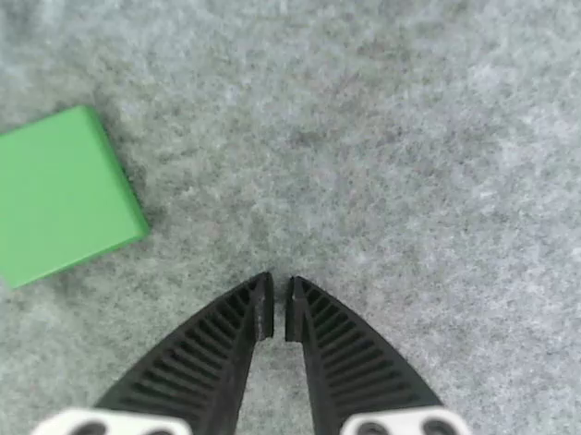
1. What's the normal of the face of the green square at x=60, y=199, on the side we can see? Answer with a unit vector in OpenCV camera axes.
x=0.09, y=0.08, z=-0.99
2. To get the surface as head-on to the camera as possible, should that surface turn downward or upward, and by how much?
Turn it upward by 3 degrees.
